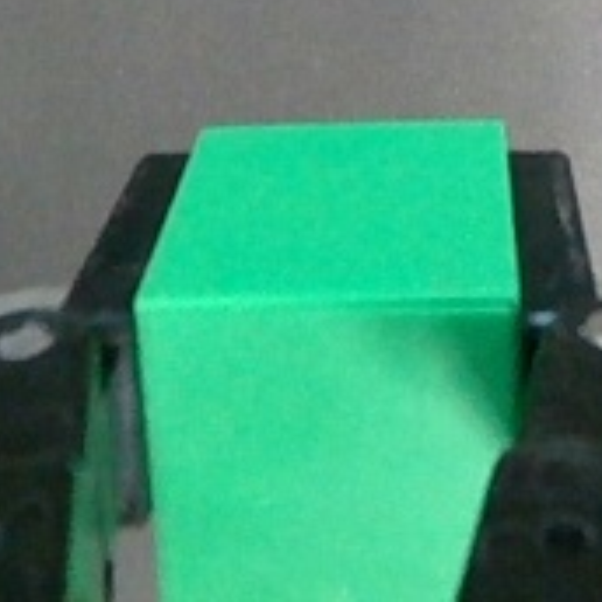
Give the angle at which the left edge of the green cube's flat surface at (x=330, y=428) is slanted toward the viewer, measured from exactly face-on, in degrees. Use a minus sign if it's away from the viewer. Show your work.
Normal (right, down, forward): (-0.07, 0.53, -0.85)
Result: -4
